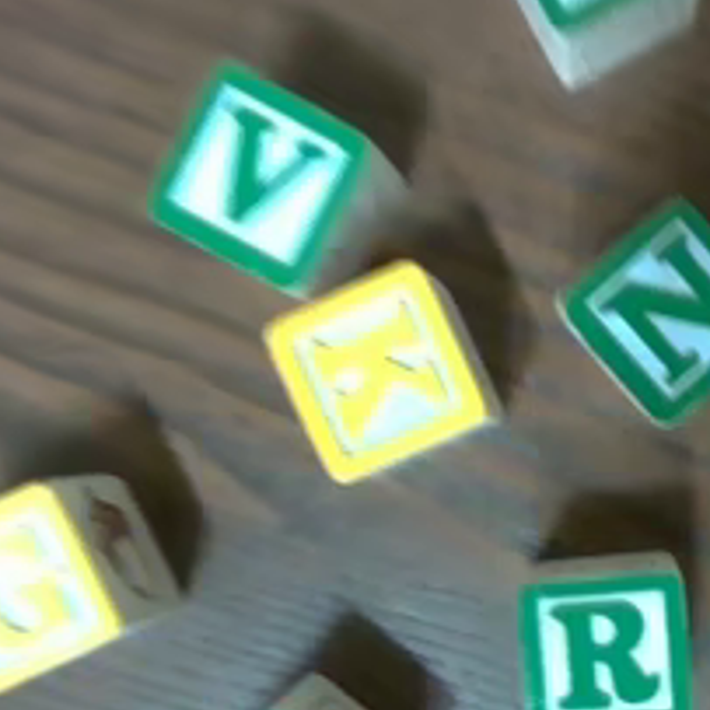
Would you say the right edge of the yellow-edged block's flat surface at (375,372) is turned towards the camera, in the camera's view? yep
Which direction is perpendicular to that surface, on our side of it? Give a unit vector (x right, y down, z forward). (-0.22, -0.04, -0.98)
